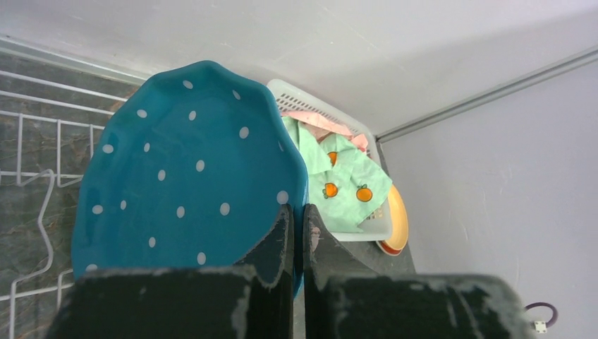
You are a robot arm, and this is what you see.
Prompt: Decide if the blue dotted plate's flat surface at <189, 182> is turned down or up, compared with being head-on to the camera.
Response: Up

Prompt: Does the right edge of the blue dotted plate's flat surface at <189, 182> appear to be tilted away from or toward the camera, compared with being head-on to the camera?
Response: Toward

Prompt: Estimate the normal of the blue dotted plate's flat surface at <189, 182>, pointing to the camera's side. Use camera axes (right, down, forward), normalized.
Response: x=-0.43, y=-0.16, z=-0.89

